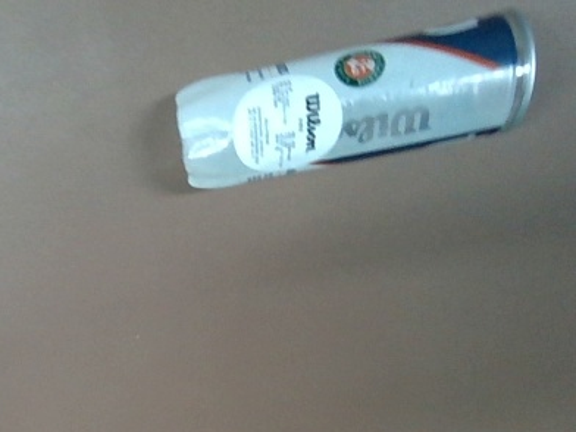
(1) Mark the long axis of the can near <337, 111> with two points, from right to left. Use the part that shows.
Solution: <534, 67> and <181, 144>
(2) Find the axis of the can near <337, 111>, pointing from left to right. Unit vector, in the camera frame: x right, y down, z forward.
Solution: x=0.98, y=-0.15, z=0.13
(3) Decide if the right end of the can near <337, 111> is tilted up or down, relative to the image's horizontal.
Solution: Up.
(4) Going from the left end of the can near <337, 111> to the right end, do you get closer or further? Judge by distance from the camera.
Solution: Further.
